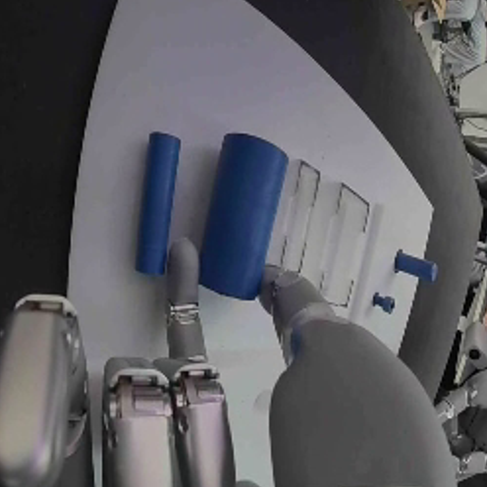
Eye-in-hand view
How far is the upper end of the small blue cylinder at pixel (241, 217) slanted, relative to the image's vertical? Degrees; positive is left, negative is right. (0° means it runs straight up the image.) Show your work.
Ends: upper (259, 138); lower (224, 294)
Result: -13

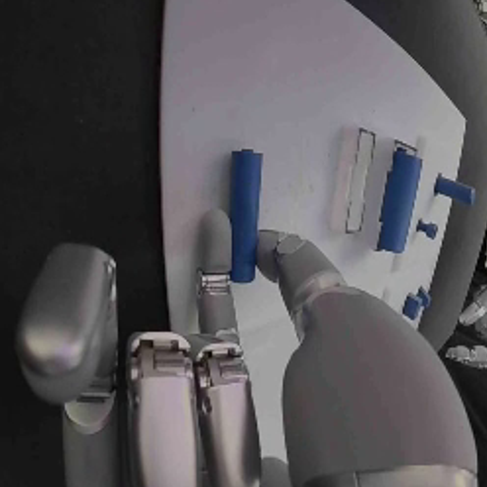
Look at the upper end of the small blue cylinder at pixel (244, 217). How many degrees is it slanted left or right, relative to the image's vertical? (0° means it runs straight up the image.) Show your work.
Ends: upper (246, 149); lower (242, 283)
Result: Right by 2 degrees

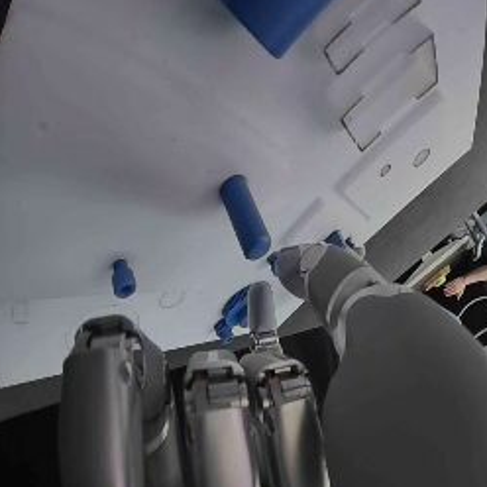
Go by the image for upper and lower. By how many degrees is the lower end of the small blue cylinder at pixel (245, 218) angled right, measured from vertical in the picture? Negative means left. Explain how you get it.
Ends: lower (261, 257); upper (229, 179)
Result: 22

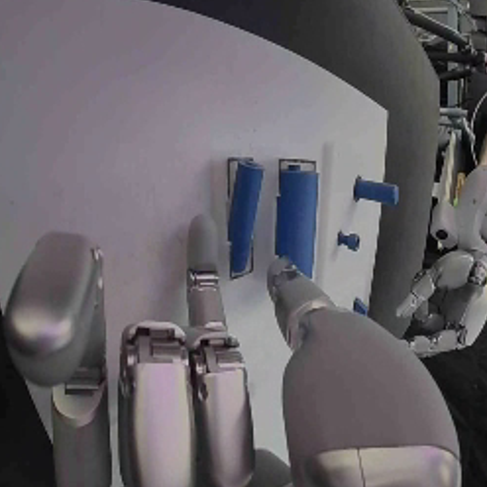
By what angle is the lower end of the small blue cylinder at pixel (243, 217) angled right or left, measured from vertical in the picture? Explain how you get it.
Ends: lower (235, 274); upper (250, 160)
Result: Left by 8 degrees

